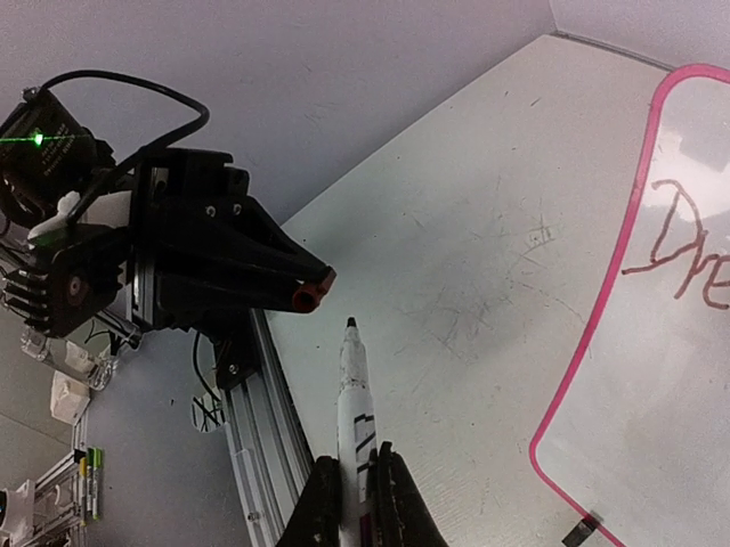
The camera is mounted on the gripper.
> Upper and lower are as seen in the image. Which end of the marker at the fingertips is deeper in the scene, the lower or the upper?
Upper
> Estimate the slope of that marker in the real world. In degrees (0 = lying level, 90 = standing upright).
18°
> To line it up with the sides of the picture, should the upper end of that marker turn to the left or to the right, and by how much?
Turn it 1° right
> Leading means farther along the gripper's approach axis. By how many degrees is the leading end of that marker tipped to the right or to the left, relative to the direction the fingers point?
1° left
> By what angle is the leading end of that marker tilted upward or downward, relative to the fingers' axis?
4° up
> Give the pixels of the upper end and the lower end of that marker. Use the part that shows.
<353, 318> and <358, 546>
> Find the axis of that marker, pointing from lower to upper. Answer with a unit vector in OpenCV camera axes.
(-0.04, -0.51, 0.86)
